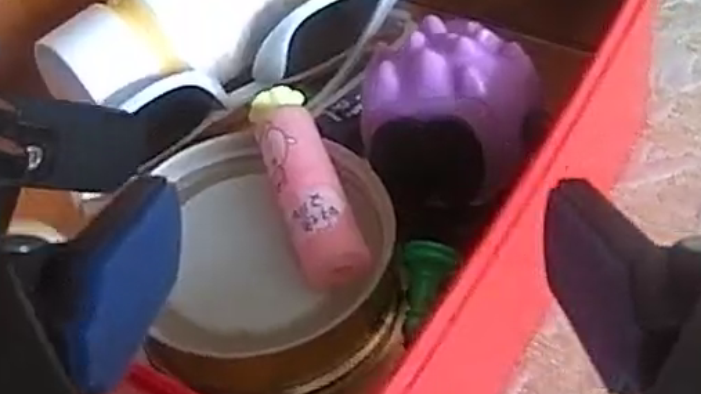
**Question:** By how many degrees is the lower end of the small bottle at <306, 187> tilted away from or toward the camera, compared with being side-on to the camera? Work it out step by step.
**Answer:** Ends: lower <344, 284>; upper <269, 90>
Axis, upper to lower (right, down, forward): x=0.31, y=0.76, z=-0.56
Result: 36° toward the camera

